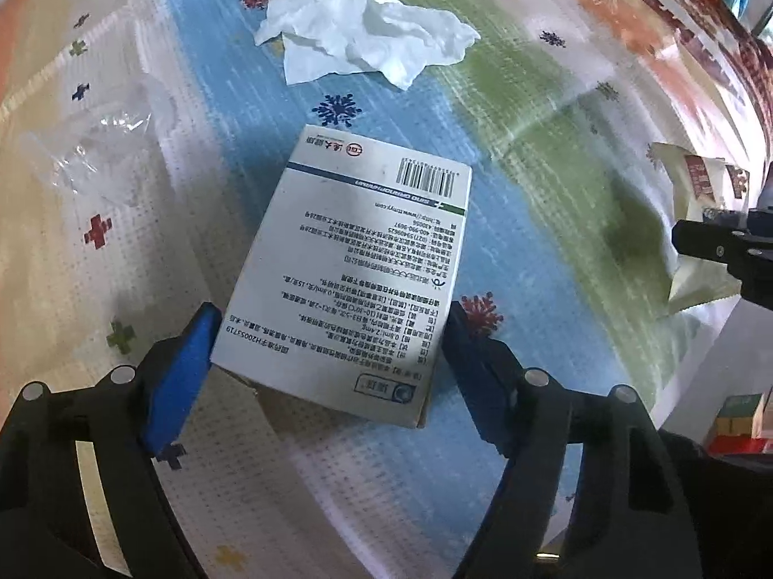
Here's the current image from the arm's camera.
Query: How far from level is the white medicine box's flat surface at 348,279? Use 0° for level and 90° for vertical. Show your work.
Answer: Normal (right, down, forward): [0.11, -0.24, -0.96]
Up: [0.13, -0.13, -0.98]
Result: 6°
